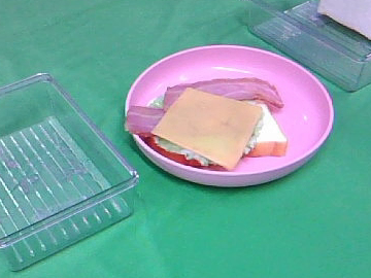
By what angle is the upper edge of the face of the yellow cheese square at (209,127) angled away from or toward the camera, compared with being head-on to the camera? 37 degrees away from the camera
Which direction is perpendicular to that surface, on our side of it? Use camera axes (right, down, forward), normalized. [0.08, -0.59, -0.81]
